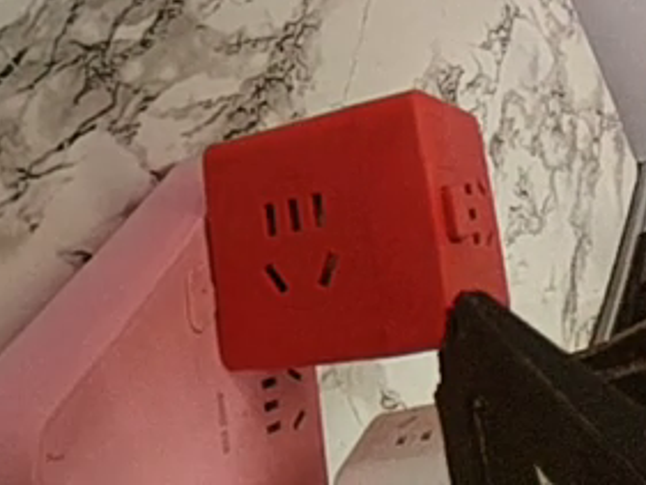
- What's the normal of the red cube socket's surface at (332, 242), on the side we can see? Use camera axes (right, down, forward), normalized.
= [-0.41, 0.01, -0.91]
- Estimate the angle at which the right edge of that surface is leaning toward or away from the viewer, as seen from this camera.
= toward the viewer by 23°
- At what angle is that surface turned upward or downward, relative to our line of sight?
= 0°
